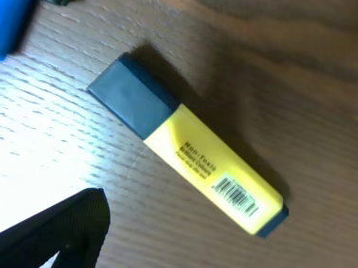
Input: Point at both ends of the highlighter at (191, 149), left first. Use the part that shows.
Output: (104, 71) and (278, 226)
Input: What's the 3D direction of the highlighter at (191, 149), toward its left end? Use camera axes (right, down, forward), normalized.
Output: (-0.72, -0.66, -0.22)
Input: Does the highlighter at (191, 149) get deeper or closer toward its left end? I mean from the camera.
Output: Closer
